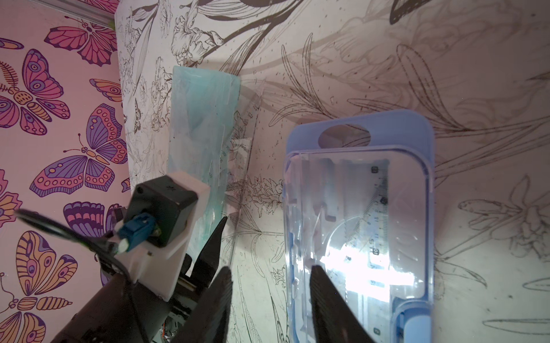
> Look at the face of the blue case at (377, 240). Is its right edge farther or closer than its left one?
Closer
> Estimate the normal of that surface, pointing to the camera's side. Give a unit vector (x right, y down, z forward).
[-0.68, 0.07, -0.73]
